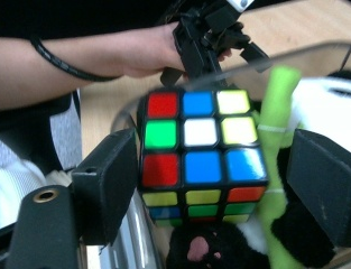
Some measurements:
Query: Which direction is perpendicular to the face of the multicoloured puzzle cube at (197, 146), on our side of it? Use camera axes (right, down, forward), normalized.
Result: (-0.05, -0.59, -0.80)
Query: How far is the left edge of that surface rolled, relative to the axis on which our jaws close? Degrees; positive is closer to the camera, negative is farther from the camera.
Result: -1
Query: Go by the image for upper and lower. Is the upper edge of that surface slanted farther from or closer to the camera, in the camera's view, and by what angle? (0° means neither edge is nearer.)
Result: 34° farther
